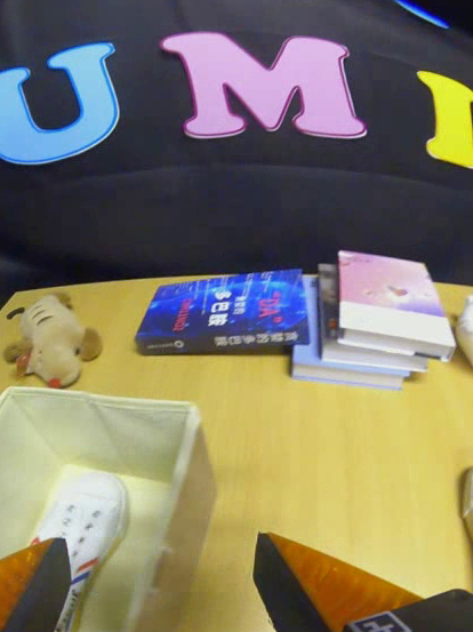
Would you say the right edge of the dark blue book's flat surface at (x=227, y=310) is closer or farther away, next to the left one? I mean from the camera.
Closer
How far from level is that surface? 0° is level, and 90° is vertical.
7 deg
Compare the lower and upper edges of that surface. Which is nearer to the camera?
The lower edge
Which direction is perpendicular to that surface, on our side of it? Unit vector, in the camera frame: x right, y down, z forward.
[-0.18, -0.80, -0.58]
